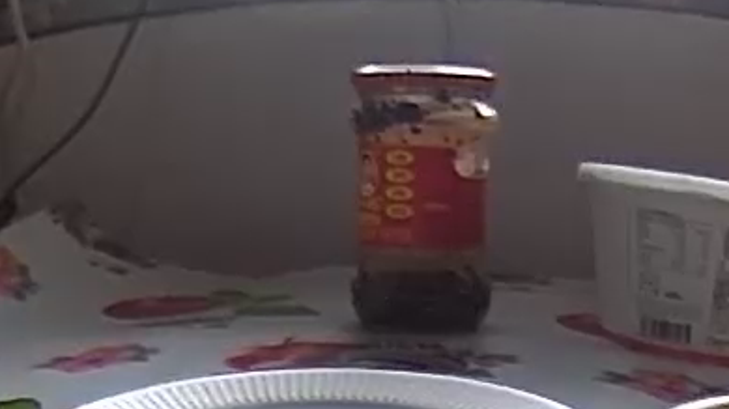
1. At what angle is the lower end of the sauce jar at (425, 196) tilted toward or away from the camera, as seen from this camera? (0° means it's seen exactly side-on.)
Away by 5 degrees.
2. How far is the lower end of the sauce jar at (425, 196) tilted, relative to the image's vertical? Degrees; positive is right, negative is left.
-3
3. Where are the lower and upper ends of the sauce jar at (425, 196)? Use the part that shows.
(418, 330) and (433, 64)
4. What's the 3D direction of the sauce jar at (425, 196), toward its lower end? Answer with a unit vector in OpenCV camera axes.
[-0.03, 0.99, 0.10]
